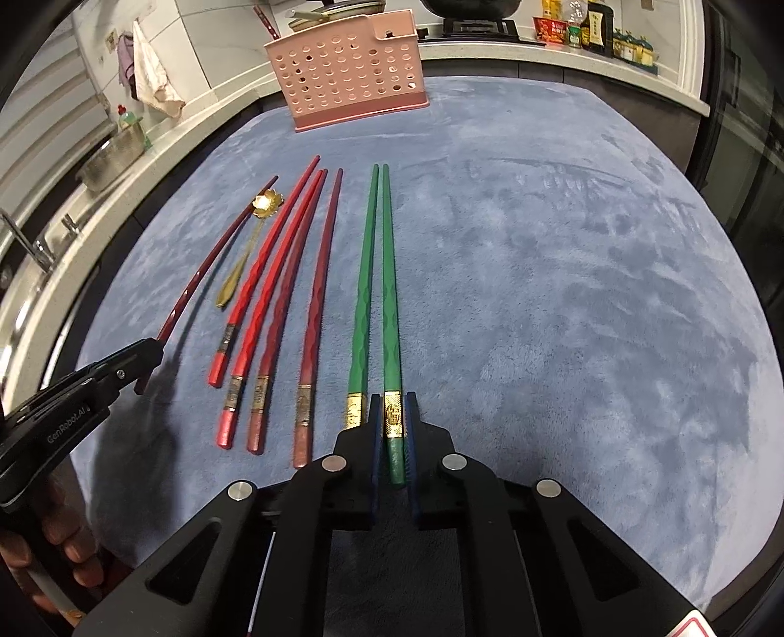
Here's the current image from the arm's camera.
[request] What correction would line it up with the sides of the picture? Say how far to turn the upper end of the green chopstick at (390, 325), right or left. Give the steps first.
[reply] Ends: upper (385, 163); lower (396, 486)
Result: turn it right by 2°
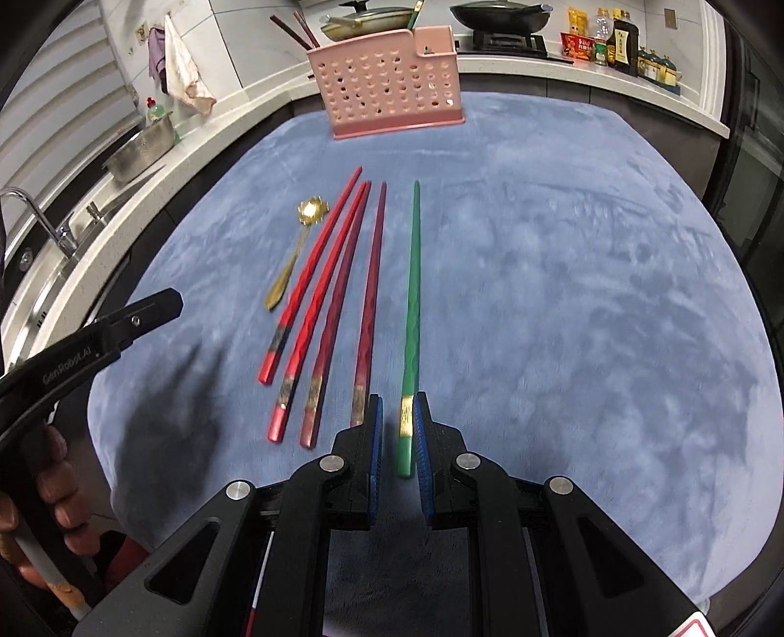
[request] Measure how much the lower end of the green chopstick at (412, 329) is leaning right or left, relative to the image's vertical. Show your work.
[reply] Ends: lower (403, 477); upper (418, 180)
Result: left by 3°
